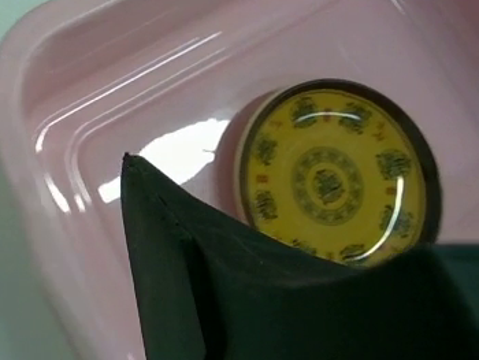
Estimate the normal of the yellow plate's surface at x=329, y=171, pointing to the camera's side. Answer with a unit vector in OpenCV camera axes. x=0.42, y=-0.09, z=-0.91
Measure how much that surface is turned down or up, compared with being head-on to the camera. Up by 7 deg
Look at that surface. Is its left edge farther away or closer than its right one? Closer
